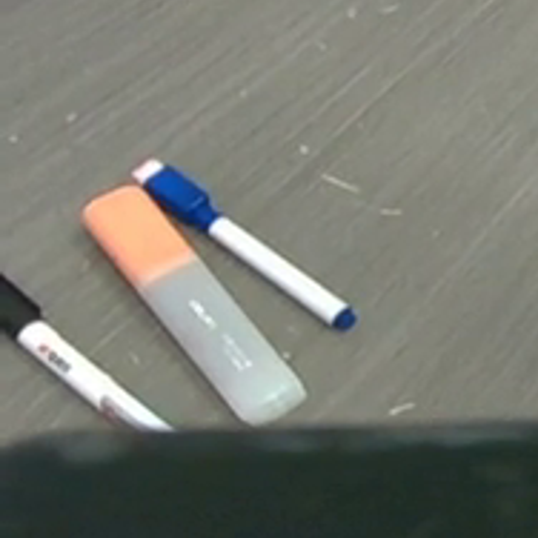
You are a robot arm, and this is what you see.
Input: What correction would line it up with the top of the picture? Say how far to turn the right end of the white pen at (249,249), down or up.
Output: Turn it 37 deg up
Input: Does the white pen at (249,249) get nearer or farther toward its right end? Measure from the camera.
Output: Nearer
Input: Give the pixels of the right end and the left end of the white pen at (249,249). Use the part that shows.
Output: (351,326) and (140,166)
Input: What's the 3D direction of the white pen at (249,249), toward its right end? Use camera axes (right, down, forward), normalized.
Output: (0.70, 0.60, -0.39)
